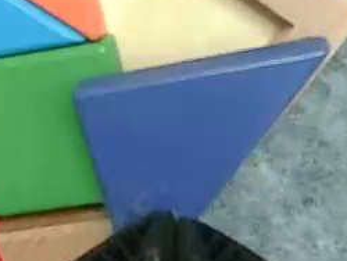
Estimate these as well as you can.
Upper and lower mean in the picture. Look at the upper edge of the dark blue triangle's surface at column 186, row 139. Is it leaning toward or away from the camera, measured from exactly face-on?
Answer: Toward.
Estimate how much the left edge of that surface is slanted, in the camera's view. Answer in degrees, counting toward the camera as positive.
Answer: -5
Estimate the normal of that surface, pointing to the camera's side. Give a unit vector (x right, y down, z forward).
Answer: (-0.10, 0.51, -0.86)
